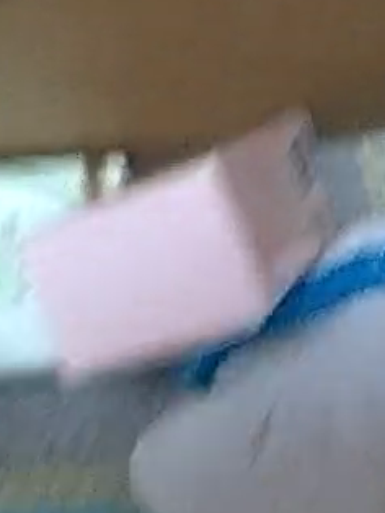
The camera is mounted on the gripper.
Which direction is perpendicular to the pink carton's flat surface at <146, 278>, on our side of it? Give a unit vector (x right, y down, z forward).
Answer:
x=-0.26, y=0.20, z=-0.94
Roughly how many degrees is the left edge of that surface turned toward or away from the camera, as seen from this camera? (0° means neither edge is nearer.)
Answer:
17 deg away
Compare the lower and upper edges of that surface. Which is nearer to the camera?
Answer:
upper
